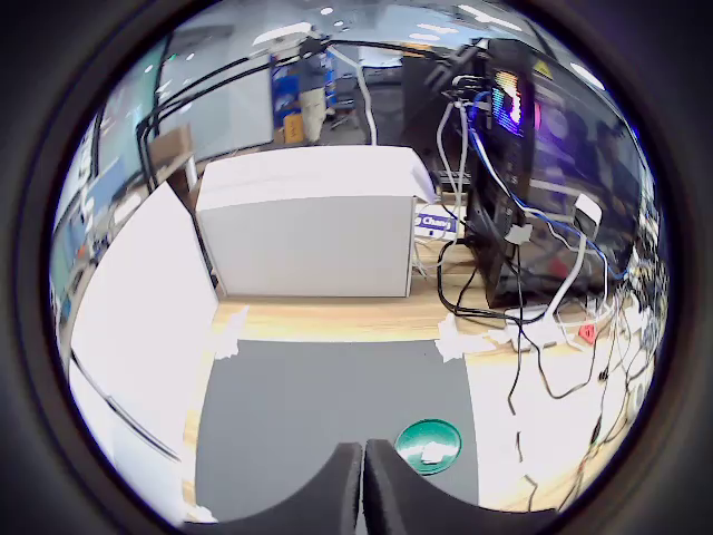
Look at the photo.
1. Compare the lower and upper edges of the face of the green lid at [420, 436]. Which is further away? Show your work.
Normal (right, down, forward): [-0.07, -0.79, -0.61]
Result: Upper
